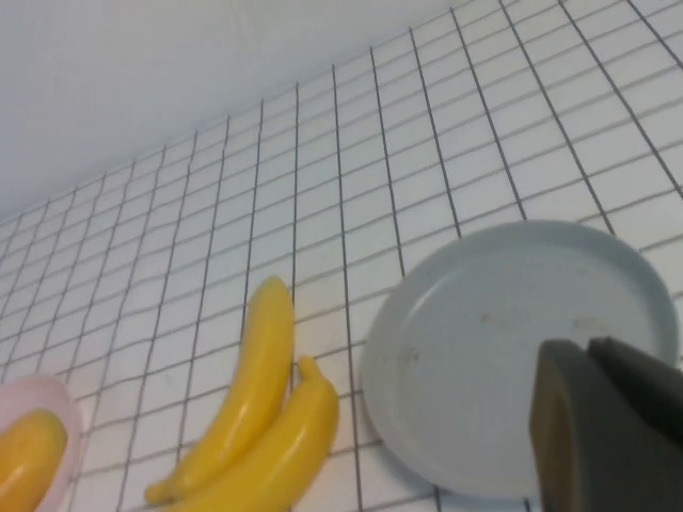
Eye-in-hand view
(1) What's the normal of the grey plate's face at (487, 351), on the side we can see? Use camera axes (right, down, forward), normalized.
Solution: (-0.45, -0.60, -0.66)
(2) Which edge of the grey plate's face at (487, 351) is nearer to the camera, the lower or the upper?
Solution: lower
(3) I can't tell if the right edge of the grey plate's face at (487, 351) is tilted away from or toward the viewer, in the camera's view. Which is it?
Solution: toward
